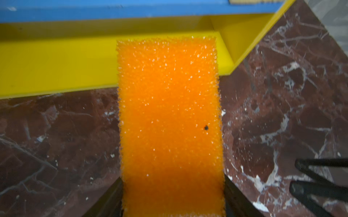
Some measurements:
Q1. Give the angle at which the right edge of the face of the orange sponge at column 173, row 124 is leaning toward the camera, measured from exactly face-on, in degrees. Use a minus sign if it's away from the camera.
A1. -2

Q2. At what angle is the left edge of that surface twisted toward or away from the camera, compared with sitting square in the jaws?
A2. Toward by 2 degrees

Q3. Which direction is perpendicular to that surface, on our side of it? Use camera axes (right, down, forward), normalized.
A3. (0.04, -0.06, -1.00)

